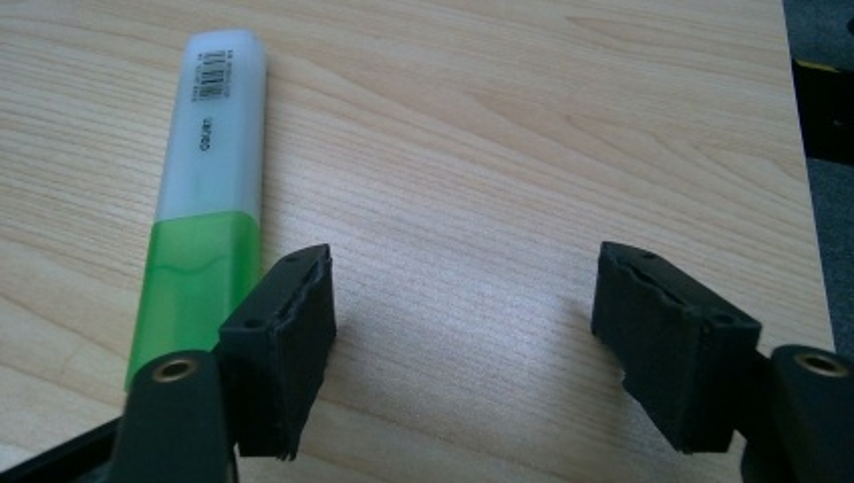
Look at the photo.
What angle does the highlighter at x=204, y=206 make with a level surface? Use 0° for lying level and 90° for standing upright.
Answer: 0°
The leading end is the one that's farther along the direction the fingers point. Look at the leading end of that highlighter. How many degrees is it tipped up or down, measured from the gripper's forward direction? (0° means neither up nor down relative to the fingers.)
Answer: Up by 41°
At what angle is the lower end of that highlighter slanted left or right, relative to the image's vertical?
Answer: Left by 8°
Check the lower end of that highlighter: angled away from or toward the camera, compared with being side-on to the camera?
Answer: Toward
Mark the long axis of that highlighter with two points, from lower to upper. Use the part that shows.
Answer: x=178, y=386 and x=231, y=25
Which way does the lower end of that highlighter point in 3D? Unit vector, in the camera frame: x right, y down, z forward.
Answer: (0.14, 0.85, -0.51)
